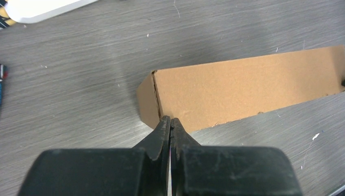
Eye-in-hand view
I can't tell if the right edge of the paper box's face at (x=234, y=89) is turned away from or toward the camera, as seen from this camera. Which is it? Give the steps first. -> Normal (right, down, forward): (0.29, -0.11, -0.95)
Result: away from the camera
